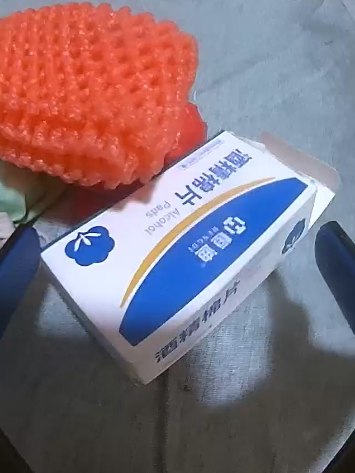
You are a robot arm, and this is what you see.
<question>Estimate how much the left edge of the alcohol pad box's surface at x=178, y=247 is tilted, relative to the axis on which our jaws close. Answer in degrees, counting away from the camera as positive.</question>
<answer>-2</answer>
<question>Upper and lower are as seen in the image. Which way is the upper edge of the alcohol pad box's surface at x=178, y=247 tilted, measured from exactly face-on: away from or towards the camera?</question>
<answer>away from the camera</answer>
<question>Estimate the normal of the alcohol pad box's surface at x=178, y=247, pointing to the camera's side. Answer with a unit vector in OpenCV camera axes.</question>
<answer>(0.04, -0.51, -0.86)</answer>
